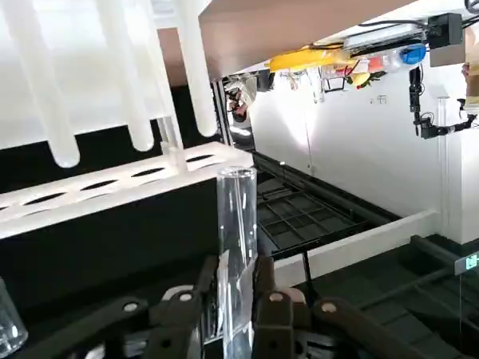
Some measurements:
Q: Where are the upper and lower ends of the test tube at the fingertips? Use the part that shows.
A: (x=238, y=167) and (x=235, y=358)
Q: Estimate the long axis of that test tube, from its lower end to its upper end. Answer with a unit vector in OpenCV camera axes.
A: [0.02, -0.99, -0.15]
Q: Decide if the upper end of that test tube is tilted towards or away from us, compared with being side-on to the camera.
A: towards
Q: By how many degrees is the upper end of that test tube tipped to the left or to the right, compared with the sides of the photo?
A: 1° right
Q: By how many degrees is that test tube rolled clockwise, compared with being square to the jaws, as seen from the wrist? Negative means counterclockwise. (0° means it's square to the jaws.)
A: 2
